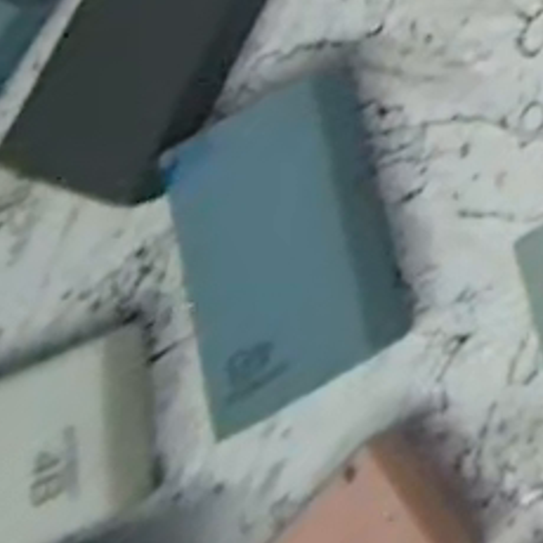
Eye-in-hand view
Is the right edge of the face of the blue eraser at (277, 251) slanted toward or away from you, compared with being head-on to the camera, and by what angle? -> 31 degrees toward
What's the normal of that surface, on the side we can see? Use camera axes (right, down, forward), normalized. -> [-0.51, 0.08, -0.85]
